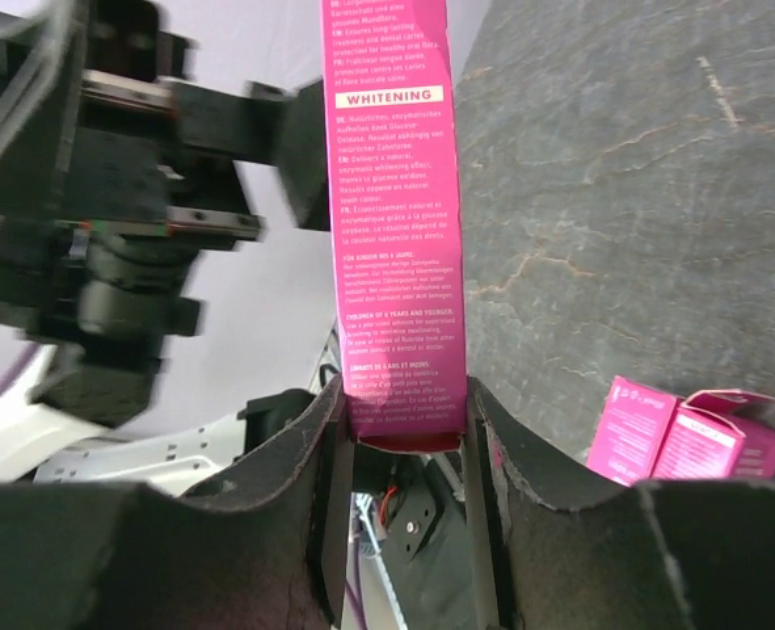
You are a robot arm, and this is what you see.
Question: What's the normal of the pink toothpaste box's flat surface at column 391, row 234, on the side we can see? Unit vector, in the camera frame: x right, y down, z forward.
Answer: [-0.02, 0.00, -1.00]

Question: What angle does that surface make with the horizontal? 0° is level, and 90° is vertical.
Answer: 64 degrees

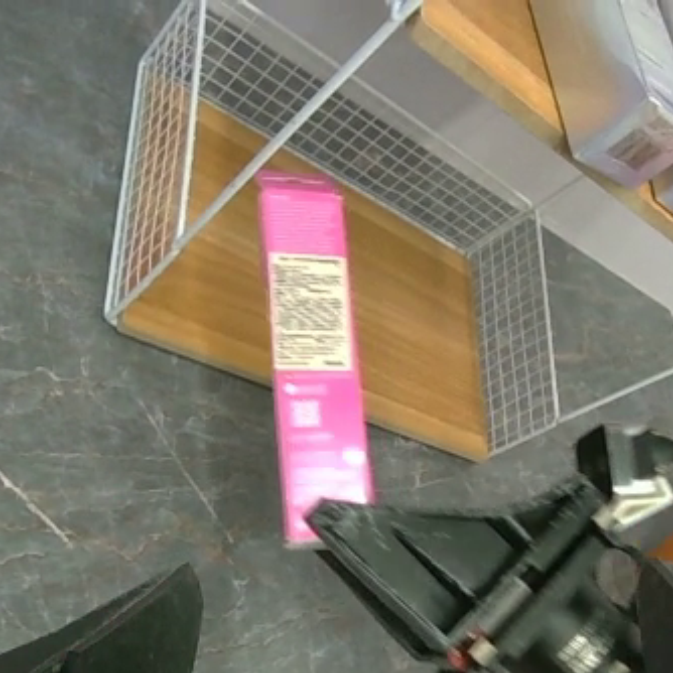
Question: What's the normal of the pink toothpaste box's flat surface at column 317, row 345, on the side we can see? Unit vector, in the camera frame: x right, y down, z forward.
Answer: [0.17, -0.33, -0.93]

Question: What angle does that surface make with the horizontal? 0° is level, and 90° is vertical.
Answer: 30 degrees

